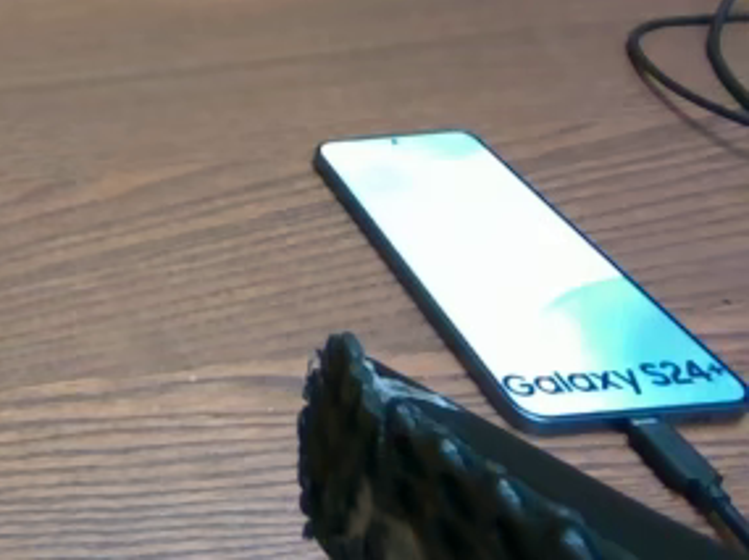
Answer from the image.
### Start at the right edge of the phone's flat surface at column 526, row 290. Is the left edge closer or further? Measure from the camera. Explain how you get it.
Normal (right, down, forward): [0.20, -0.74, -0.64]
Result: Closer.

